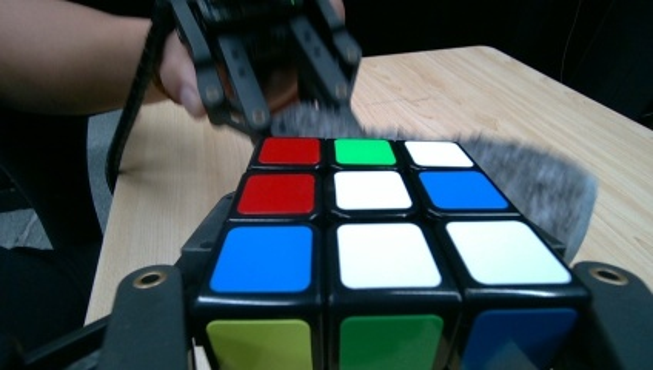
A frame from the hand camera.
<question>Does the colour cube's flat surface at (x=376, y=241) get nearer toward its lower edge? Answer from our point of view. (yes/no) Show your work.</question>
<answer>Normal (right, down, forward): [-0.02, -0.80, -0.59]
Result: yes</answer>
